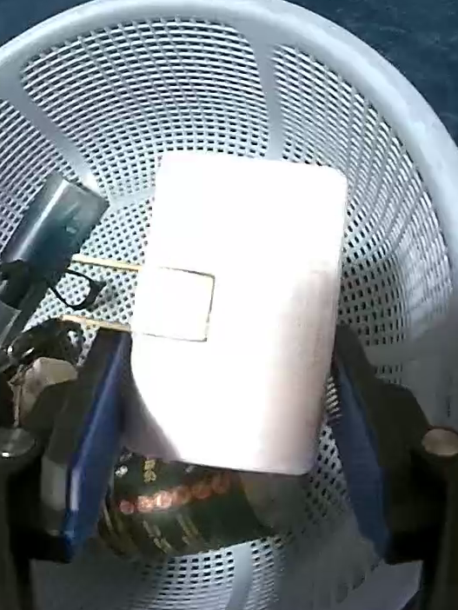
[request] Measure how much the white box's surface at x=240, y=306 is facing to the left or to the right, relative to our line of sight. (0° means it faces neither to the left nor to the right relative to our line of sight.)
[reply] left by 5 deg
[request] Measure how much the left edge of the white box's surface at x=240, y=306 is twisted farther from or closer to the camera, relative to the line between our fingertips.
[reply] farther by 8 deg
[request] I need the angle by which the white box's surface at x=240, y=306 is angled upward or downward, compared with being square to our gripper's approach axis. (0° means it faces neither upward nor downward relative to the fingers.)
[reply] up by 25 deg
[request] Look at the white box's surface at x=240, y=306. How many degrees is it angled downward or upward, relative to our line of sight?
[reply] 0 deg
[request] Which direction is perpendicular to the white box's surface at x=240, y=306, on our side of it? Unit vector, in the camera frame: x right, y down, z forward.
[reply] x=-0.11, y=-0.01, z=-0.99
